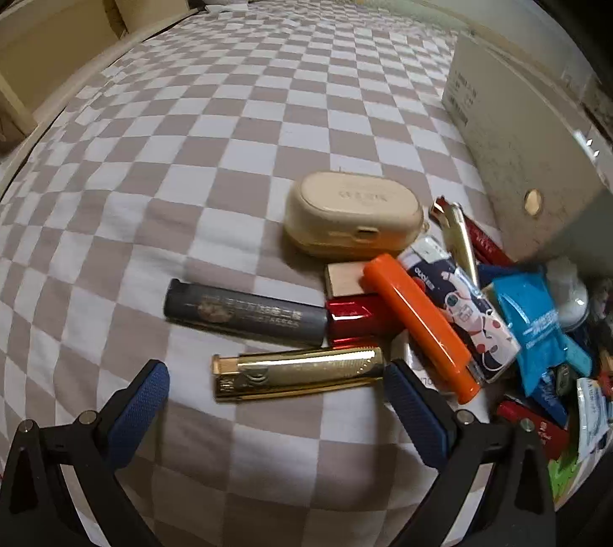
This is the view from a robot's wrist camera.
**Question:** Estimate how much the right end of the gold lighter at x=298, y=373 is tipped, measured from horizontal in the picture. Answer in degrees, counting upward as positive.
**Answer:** 7

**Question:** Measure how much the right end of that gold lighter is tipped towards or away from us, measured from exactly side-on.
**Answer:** 5 degrees away from us

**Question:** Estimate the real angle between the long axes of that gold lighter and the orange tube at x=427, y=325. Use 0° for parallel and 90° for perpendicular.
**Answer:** 67 degrees

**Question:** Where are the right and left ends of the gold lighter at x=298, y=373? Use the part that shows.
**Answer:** x=383, y=360 and x=212, y=380

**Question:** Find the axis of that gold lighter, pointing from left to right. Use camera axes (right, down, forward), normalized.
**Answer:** [0.98, -0.09, 0.14]

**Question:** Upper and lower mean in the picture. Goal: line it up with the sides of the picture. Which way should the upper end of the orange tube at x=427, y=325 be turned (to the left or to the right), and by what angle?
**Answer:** Turn it 36 degrees to the right

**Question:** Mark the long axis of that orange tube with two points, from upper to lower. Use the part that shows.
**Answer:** x=373, y=258 and x=474, y=397

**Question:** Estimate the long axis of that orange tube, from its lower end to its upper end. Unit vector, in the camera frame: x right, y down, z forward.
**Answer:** [-0.53, -0.73, 0.43]

